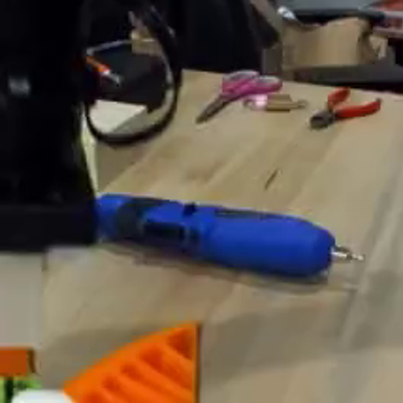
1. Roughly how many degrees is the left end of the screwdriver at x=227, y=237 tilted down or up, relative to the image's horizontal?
11° up
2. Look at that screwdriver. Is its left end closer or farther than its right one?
farther
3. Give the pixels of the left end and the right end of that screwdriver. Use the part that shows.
x=95, y=212 and x=361, y=262
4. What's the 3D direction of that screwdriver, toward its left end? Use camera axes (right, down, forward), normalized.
(-0.92, -0.16, 0.36)
